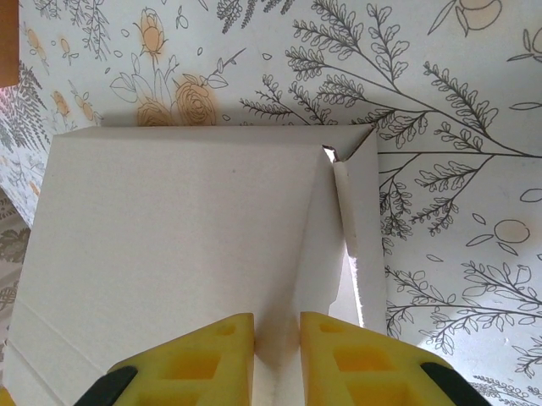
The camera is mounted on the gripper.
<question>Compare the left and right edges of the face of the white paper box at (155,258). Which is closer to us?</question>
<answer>Right</answer>
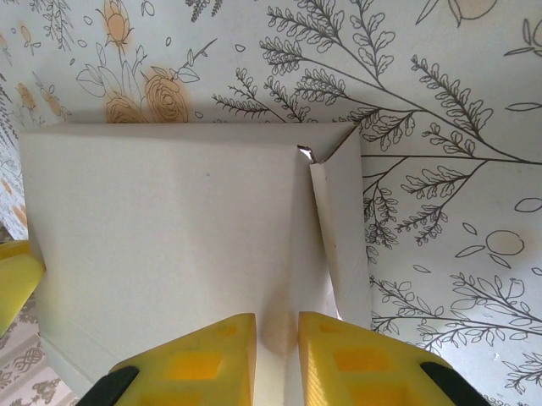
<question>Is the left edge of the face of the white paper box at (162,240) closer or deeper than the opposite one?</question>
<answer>Deeper</answer>
